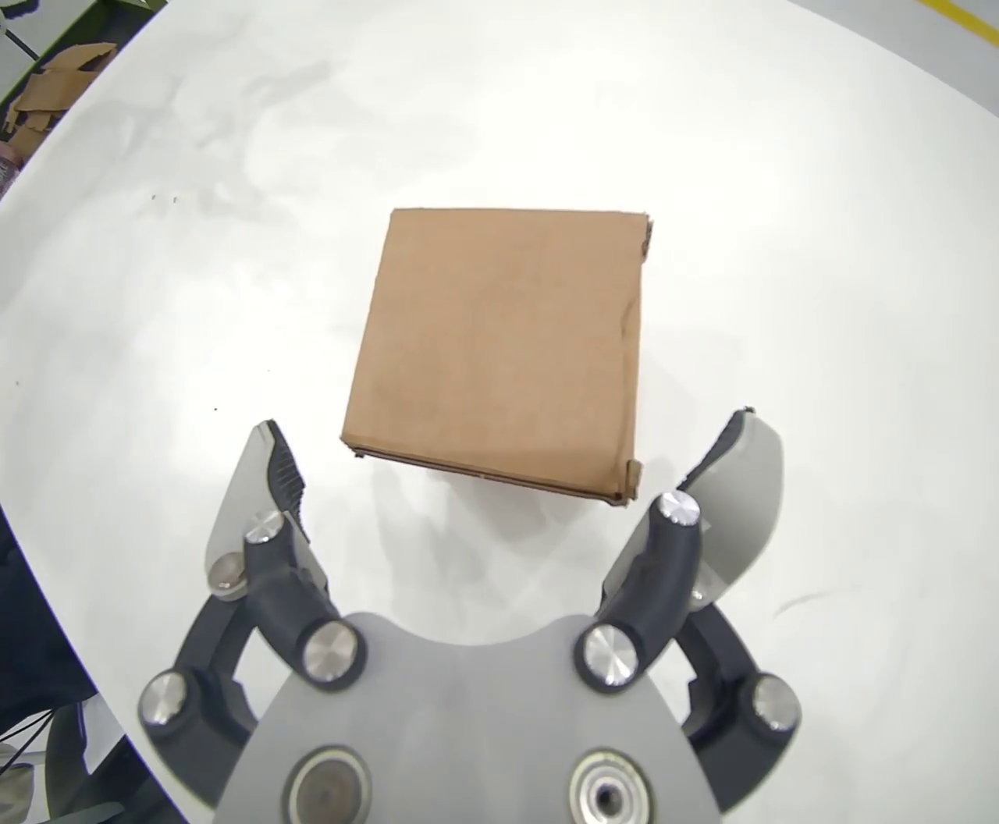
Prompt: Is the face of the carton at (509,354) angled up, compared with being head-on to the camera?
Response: yes

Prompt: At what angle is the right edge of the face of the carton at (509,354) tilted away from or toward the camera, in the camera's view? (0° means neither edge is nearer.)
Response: toward the camera by 6°

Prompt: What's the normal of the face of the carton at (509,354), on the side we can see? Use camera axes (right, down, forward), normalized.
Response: (-0.13, -0.14, -0.98)

